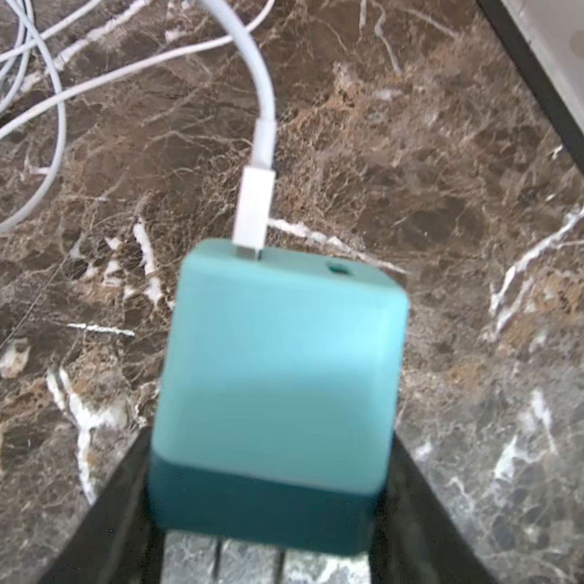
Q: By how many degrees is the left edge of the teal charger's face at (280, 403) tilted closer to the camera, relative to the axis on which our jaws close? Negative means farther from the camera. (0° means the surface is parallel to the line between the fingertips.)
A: -1
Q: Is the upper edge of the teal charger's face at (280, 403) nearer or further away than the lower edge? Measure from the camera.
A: Nearer.
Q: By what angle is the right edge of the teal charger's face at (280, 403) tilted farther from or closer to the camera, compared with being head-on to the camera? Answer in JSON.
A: {"direction": "farther", "degrees": 1}
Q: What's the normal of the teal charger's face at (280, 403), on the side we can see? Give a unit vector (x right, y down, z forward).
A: x=0.05, y=0.21, z=-0.98
